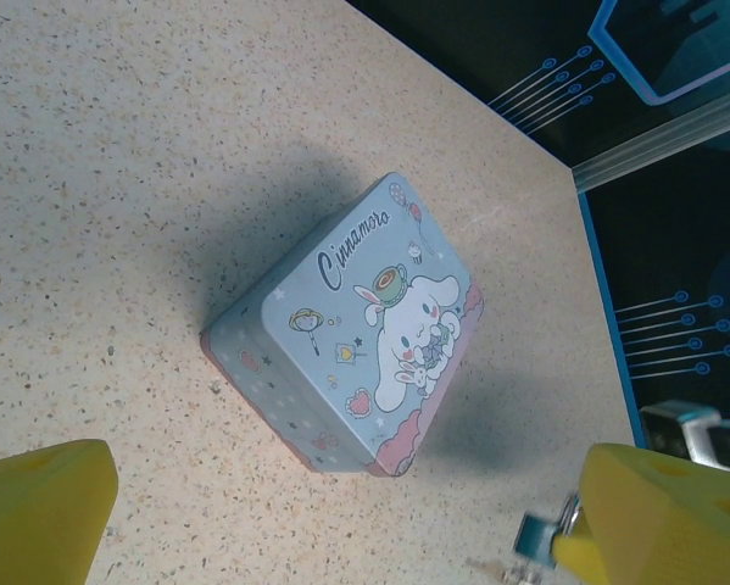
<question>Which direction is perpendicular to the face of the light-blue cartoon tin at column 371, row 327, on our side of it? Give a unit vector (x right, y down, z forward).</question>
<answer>[0.68, -0.26, -0.69]</answer>
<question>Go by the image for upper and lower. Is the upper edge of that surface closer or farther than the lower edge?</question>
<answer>farther</answer>
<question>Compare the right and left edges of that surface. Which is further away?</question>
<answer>right</answer>
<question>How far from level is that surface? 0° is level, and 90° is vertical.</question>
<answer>1 degree</answer>
